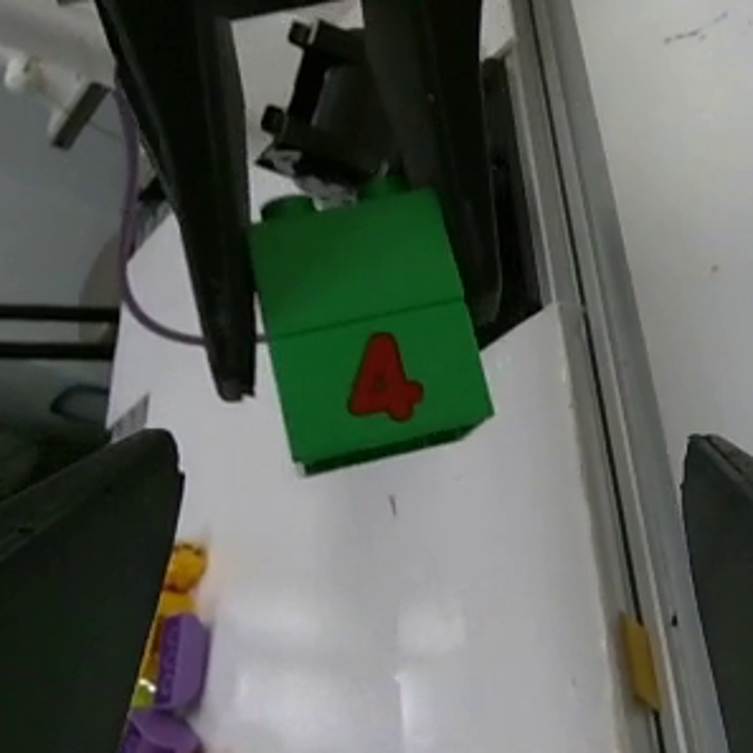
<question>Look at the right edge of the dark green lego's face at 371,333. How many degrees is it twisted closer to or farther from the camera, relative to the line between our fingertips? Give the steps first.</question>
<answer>Normal (right, down, forward): (0.02, -0.20, -0.98)
Line between the fingertips: (1.00, 0.01, -0.10)
Result: 7° farther</answer>
